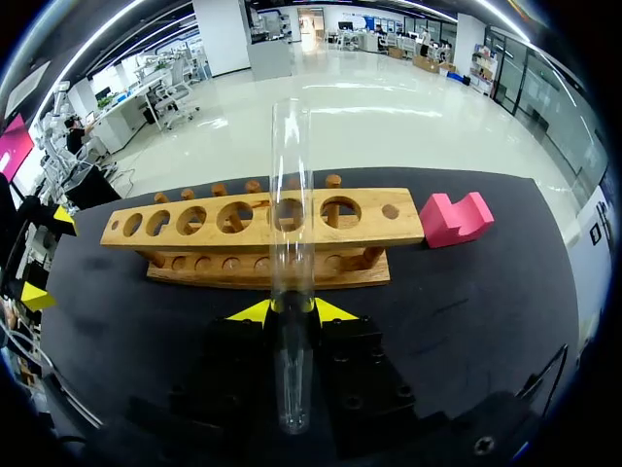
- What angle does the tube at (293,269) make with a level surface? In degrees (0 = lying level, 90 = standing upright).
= 31°
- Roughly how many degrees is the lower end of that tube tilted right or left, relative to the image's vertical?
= right by 1°
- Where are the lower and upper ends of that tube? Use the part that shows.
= (297,434) and (291,99)
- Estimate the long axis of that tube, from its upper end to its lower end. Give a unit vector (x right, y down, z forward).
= [0.02, 1.00, -0.02]
